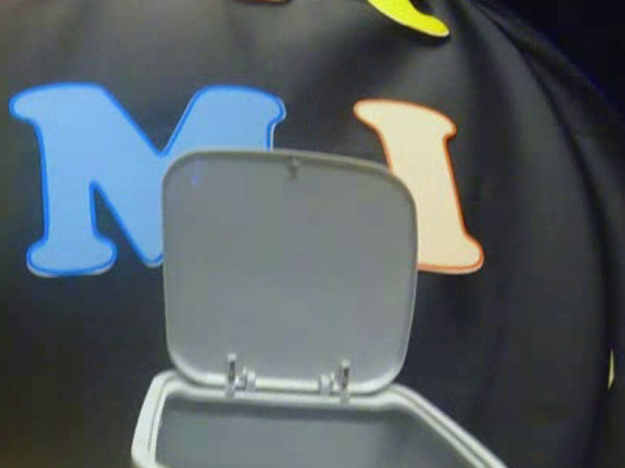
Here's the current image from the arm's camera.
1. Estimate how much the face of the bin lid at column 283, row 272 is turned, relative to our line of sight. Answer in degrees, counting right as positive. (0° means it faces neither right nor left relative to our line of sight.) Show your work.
Normal (right, down, forward): x=0.32, y=0.05, z=-0.95
Result: 15
